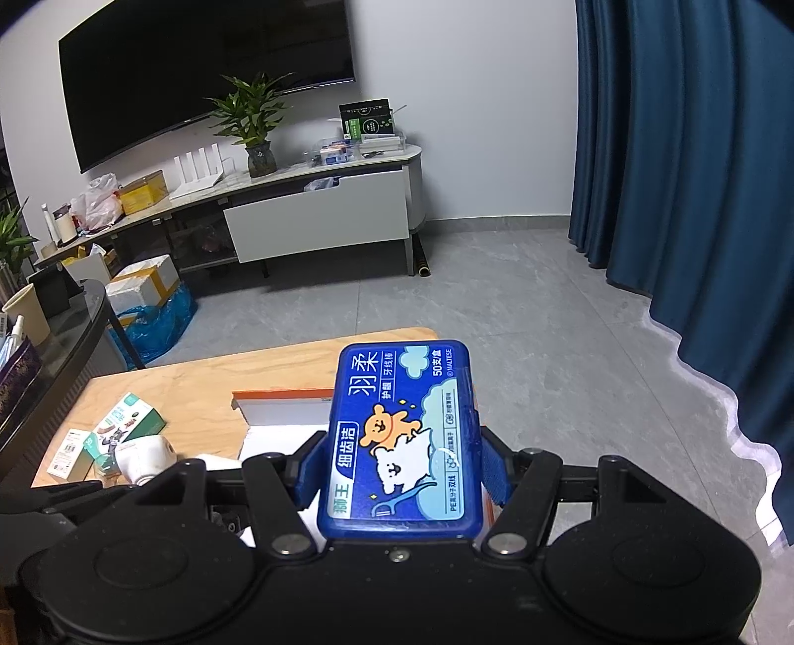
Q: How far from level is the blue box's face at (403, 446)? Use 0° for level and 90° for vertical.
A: 9 degrees.
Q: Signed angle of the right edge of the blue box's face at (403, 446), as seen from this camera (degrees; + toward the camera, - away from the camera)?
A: 4
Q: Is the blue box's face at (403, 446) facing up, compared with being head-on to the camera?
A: Yep.
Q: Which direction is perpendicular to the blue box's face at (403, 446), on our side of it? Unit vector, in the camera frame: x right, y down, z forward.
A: x=-0.08, y=-0.71, z=-0.70
